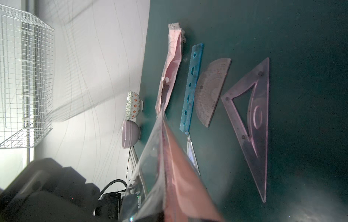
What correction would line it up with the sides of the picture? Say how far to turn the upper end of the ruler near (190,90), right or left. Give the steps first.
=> Ends: upper (198,42); lower (183,133)
Result: Turn it left by 10 deg.
